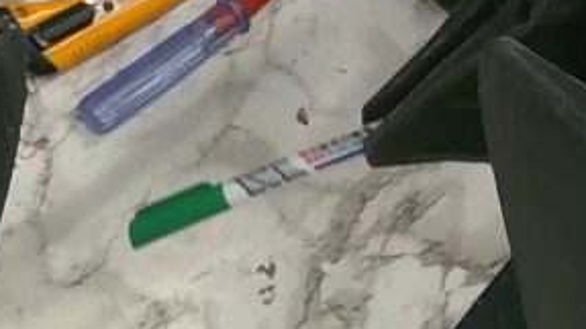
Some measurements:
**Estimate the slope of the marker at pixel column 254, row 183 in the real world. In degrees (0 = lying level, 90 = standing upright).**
38°

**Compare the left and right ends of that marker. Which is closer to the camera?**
right

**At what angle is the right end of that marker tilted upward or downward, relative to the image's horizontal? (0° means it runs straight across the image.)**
up by 21°

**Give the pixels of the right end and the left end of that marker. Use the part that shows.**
column 376, row 135 and column 127, row 232

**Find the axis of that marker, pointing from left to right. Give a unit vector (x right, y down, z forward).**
x=0.92, y=-0.35, z=-0.18

